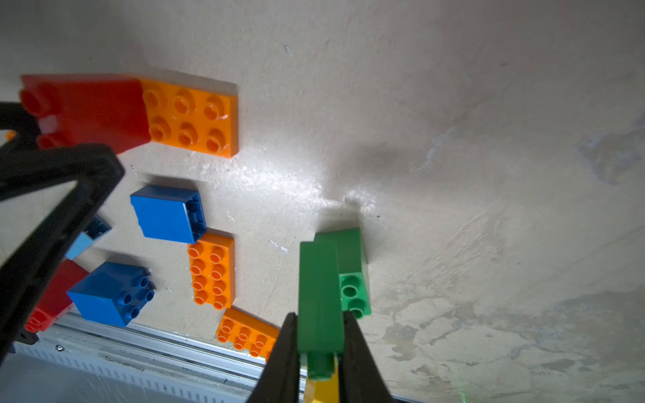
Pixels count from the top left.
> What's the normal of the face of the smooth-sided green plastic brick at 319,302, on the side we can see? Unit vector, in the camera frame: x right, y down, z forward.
[0.03, -0.60, -0.80]
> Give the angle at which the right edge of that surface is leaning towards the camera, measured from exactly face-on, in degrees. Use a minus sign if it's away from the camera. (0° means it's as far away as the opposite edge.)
-1
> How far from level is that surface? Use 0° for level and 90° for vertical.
65 degrees
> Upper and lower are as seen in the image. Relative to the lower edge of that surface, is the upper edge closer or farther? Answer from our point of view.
farther
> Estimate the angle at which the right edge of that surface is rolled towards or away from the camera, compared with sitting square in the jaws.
1 degree away from the camera
